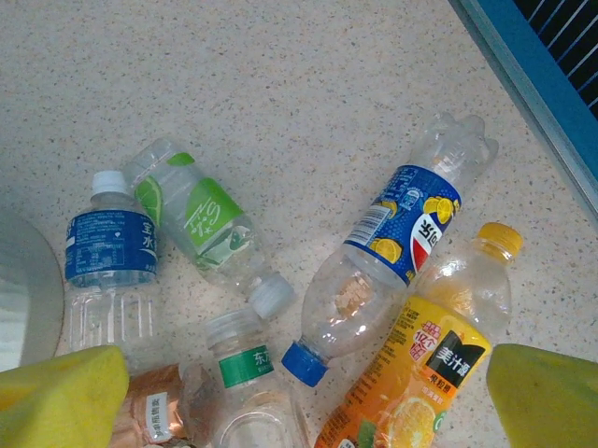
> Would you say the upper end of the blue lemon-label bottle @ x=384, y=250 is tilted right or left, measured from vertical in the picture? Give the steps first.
Ends: upper x=477, y=117; lower x=296, y=376
Result: Right
